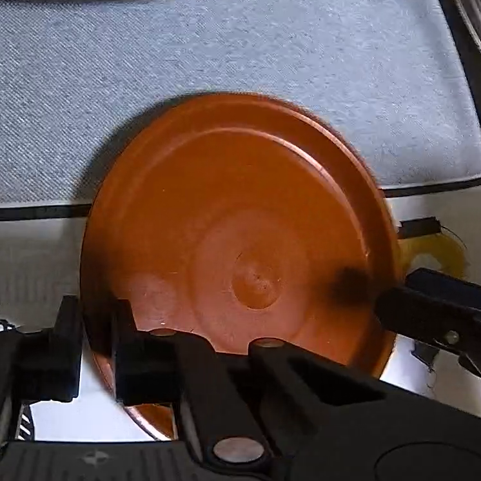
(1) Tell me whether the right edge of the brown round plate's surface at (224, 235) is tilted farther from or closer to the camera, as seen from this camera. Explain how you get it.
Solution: Normal (right, down, forward): [0.52, -0.04, -0.85]
Result: farther from the camera
